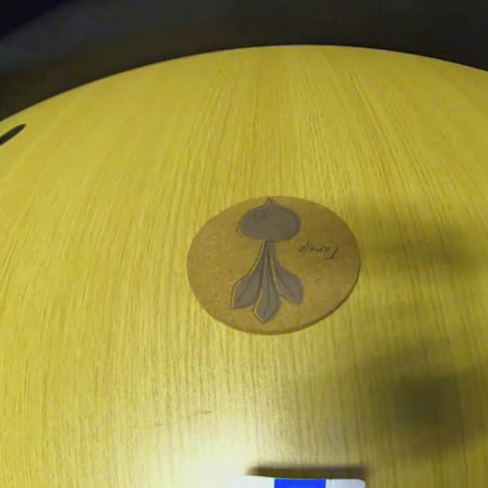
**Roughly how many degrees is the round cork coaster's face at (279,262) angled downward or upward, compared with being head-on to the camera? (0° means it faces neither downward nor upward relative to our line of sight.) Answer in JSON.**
{"direction": "up", "degrees": 32}

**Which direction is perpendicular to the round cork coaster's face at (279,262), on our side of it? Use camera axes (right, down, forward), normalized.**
[-0.11, -0.58, -0.81]

